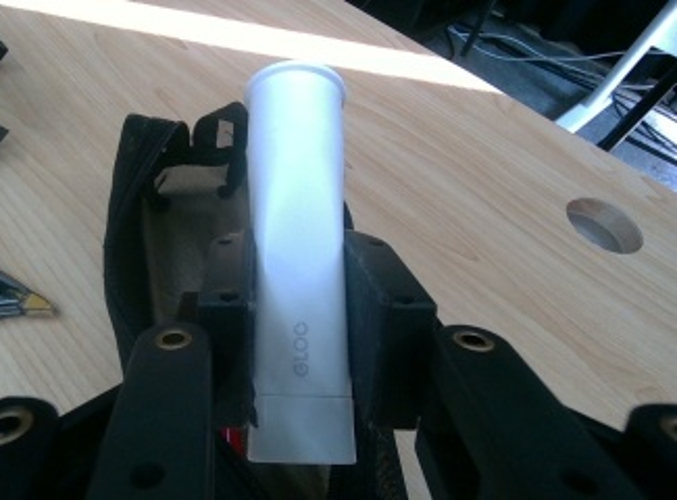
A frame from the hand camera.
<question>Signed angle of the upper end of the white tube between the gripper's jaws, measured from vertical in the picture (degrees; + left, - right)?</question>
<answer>1</answer>
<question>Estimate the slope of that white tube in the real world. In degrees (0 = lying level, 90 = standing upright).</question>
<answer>19°</answer>
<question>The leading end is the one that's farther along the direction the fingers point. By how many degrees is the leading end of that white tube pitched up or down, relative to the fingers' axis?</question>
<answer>55° up</answer>
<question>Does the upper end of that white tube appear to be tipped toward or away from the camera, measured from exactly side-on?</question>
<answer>away</answer>
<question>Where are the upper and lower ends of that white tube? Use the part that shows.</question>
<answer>(x=294, y=62) and (x=300, y=462)</answer>
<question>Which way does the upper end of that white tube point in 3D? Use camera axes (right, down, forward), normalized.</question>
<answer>(-0.04, -0.95, 0.31)</answer>
